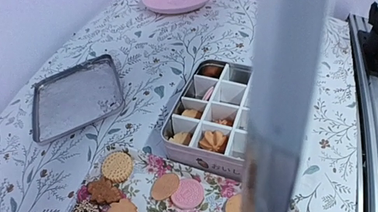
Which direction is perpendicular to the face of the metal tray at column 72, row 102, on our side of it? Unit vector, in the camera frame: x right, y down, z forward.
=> (-0.09, -0.69, -0.71)
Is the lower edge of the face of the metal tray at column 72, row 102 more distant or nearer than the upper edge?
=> Nearer.
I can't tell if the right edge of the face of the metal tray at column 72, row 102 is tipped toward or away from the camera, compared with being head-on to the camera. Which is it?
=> Toward the camera.
